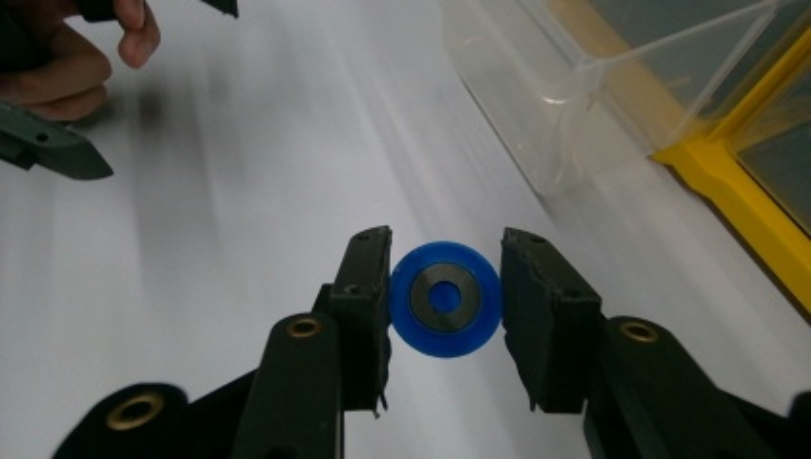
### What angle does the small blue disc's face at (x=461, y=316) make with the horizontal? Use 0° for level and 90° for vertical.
25°

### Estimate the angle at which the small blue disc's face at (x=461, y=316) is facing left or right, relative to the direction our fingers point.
4° left

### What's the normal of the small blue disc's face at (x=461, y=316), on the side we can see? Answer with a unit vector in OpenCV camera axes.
x=-0.06, y=-0.03, z=-1.00

